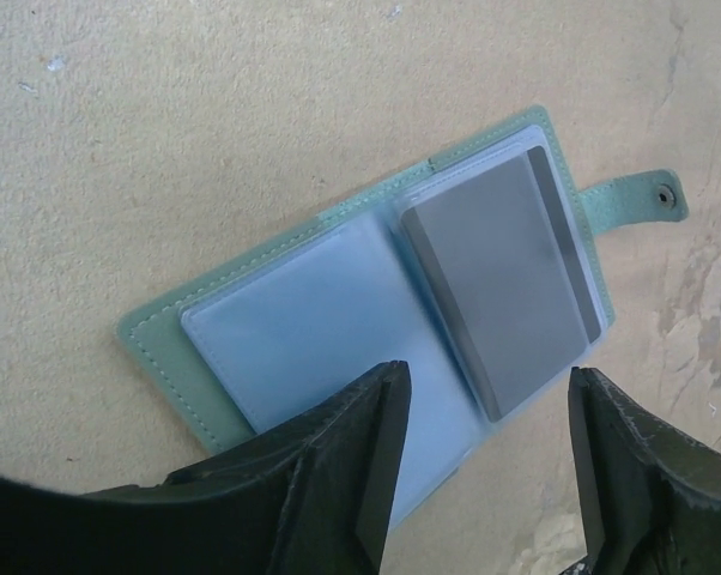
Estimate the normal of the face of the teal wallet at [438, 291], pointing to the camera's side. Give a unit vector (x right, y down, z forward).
x=0.33, y=0.08, z=-0.94
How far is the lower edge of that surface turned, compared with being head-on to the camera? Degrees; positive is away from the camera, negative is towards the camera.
6
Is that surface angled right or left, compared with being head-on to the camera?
Right.
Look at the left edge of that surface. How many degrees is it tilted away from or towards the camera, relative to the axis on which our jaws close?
Towards by 35 degrees.
